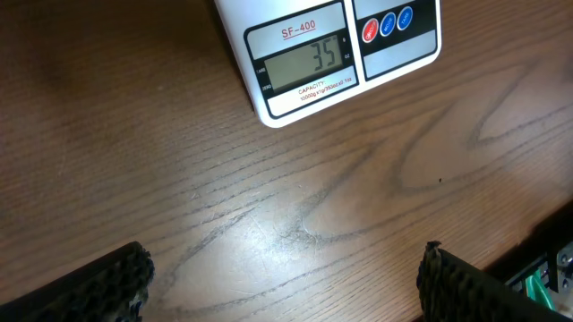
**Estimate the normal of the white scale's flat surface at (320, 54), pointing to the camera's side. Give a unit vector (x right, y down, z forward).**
x=0.38, y=0.31, z=-0.87

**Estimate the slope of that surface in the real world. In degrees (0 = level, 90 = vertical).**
7°

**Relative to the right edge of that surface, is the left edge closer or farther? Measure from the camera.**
closer

